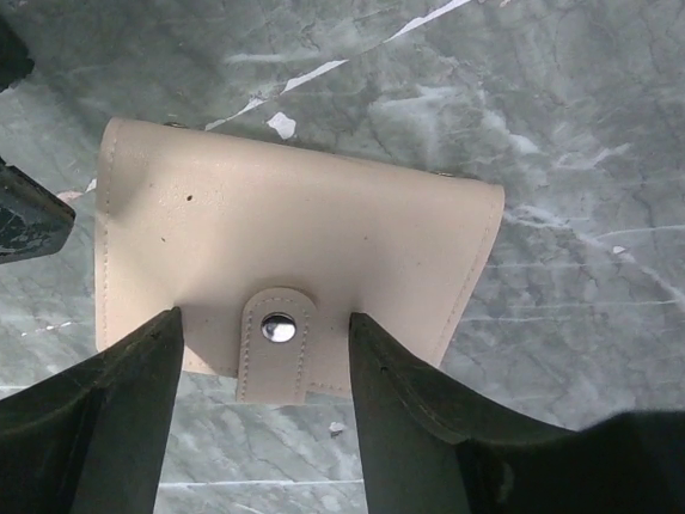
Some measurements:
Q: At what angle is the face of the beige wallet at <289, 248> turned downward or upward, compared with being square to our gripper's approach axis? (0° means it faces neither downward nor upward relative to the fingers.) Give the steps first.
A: Normal (right, down, forward): x=0.06, y=0.42, z=-0.91
Fingers: x=-0.07, y=-0.77, z=0.64
Result: Up by 25°
